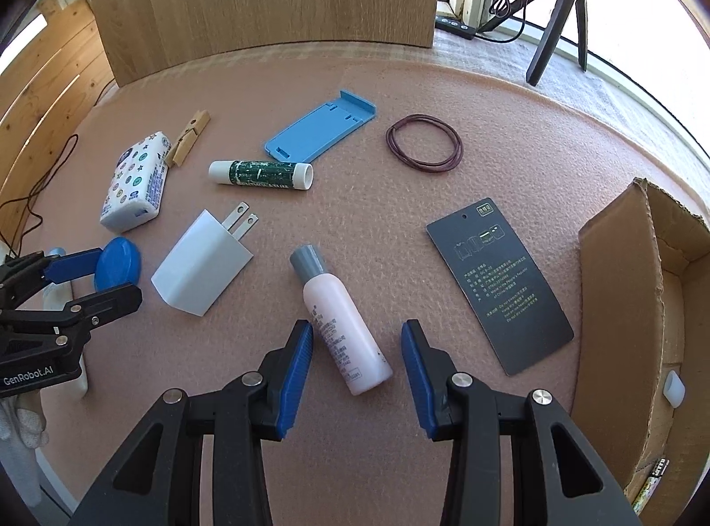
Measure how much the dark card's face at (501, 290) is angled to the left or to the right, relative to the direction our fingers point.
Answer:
left by 5 degrees
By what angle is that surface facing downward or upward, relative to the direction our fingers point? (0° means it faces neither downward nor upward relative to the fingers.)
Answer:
up by 36 degrees
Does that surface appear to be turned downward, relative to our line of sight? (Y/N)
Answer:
N
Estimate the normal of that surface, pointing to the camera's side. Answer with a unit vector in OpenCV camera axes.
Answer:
(-0.07, -0.33, -0.94)
